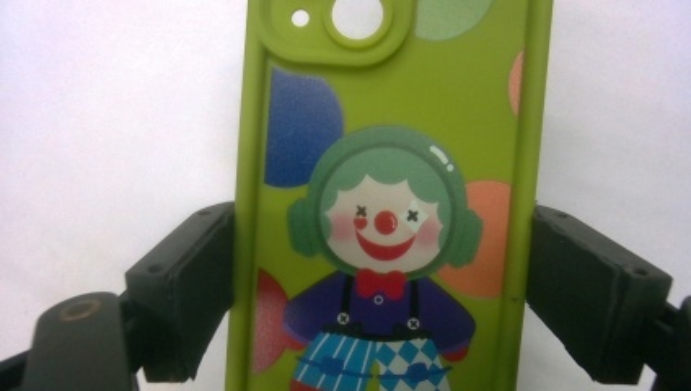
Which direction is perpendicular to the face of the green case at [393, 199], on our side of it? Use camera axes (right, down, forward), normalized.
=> [-0.03, 0.06, -1.00]
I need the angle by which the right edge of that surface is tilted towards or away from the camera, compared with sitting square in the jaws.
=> Towards the camera by 2°
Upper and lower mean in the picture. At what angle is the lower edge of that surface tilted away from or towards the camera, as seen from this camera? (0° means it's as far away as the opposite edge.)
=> Away from the camera by 4°
